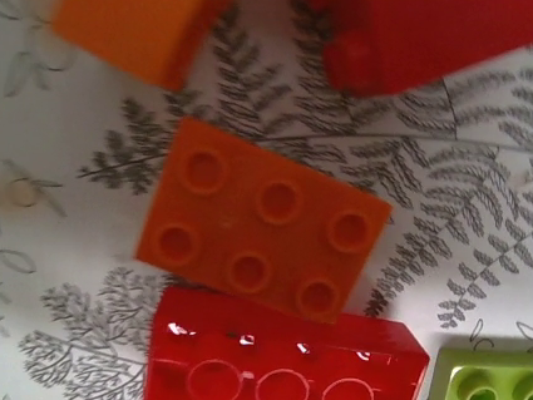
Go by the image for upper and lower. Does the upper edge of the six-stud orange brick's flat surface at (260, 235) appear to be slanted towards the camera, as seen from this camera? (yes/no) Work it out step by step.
Normal (right, down, forward): [0.06, 0.15, -0.99]
Result: yes
